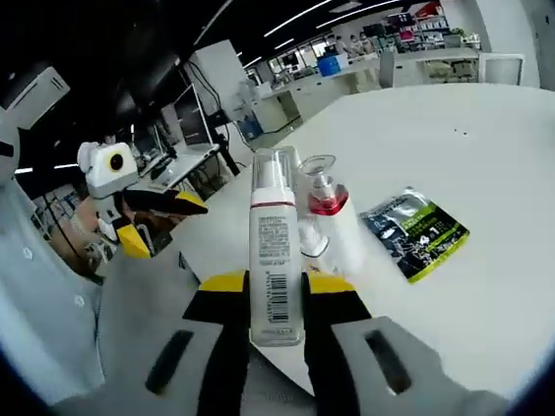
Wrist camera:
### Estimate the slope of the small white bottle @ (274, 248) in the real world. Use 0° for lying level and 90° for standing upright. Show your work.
Ends: lower (278, 345); upper (271, 149)
Axis, upper to lower (right, down, forward): (0.03, 0.92, -0.39)
Up: (-0.42, -0.74, -0.53)
Result: 29°

